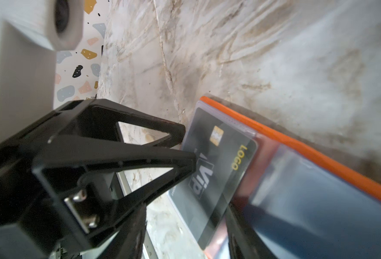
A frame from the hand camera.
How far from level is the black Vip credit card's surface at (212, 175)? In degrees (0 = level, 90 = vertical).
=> 1°
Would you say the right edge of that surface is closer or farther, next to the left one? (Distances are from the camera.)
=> closer
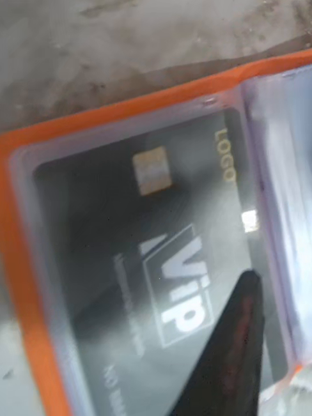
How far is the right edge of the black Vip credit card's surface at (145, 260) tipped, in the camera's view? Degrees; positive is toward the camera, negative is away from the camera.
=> -8
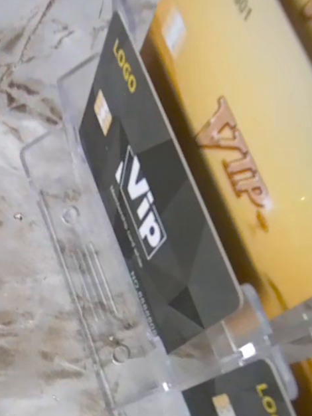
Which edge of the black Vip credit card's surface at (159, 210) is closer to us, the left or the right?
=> right
